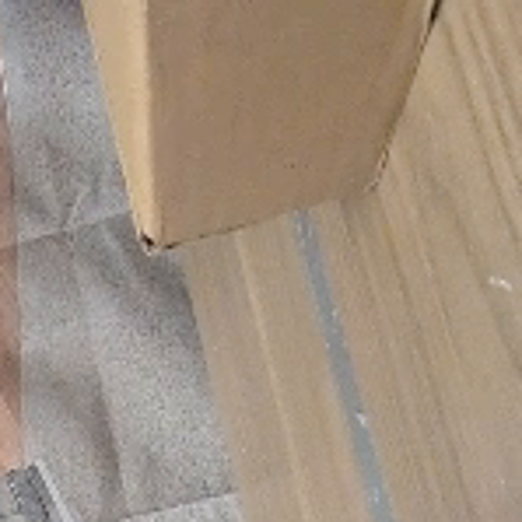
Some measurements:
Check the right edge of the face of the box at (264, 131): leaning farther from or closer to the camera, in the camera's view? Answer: farther
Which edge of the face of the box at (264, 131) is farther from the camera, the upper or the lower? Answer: lower
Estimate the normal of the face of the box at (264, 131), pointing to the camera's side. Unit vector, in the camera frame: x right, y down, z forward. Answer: (0.28, 0.79, -0.55)
